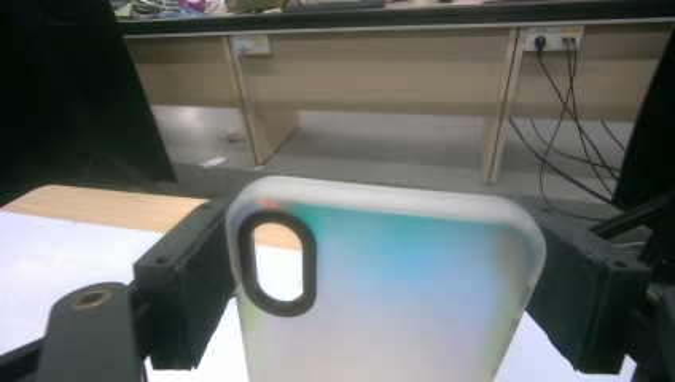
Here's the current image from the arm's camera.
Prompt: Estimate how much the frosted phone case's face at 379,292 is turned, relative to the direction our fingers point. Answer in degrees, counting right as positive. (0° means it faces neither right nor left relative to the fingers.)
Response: -6

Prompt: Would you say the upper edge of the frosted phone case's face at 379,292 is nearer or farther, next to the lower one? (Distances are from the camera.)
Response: nearer

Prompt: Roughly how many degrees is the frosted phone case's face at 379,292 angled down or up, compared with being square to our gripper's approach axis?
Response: down by 7°

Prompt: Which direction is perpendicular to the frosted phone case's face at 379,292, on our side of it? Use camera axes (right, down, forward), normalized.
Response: x=-0.11, y=0.41, z=-0.91

